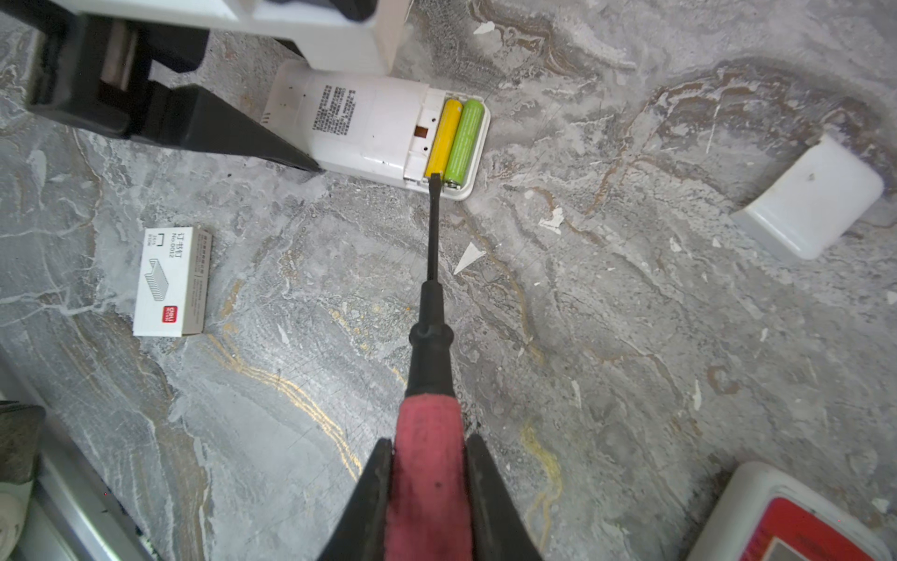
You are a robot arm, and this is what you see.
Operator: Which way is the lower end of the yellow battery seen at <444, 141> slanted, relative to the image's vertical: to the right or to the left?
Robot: left
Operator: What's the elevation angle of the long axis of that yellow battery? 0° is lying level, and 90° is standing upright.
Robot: 3°
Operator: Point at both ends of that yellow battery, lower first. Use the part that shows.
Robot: <432, 179> and <456, 99>
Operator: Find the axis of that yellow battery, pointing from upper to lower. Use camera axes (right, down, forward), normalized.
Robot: (-0.30, 0.95, -0.06)
